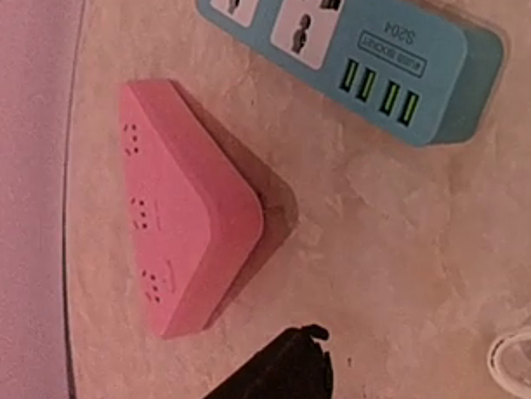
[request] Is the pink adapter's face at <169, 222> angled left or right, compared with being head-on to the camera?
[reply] Left
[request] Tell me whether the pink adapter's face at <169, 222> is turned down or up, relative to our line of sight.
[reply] Down
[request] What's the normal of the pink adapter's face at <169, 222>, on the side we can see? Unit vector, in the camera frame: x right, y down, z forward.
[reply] x=-0.83, y=0.14, z=-0.54
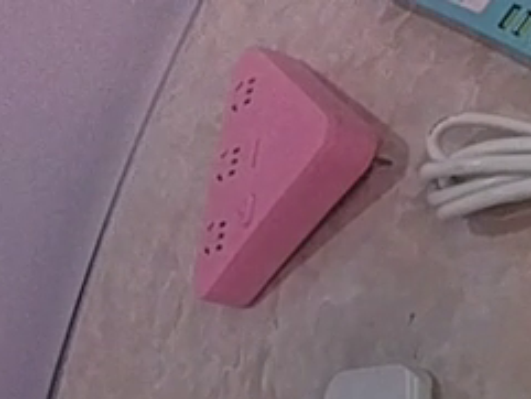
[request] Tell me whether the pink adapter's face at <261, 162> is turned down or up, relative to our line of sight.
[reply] Up
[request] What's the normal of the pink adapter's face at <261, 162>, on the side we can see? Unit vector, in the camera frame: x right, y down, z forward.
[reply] x=-0.84, y=-0.24, z=-0.48
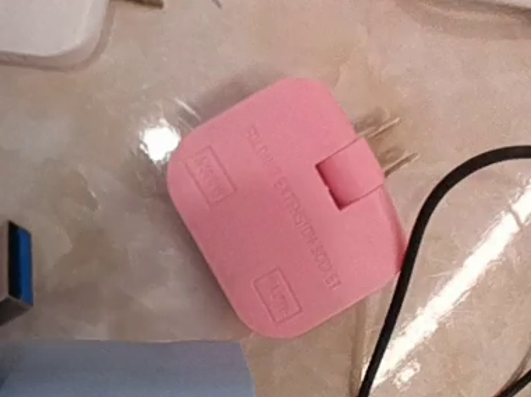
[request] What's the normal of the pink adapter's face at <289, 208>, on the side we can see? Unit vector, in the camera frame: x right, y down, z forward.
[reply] x=0.14, y=-0.02, z=-0.99
